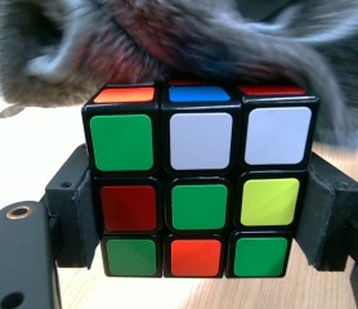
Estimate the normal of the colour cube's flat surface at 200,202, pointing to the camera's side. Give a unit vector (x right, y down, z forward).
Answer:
[0.03, 0.36, -0.93]
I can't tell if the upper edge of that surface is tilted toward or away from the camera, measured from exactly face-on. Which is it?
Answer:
toward
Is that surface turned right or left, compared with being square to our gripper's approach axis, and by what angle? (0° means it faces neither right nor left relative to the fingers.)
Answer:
2° left
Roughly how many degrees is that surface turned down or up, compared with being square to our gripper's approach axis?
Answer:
3° down
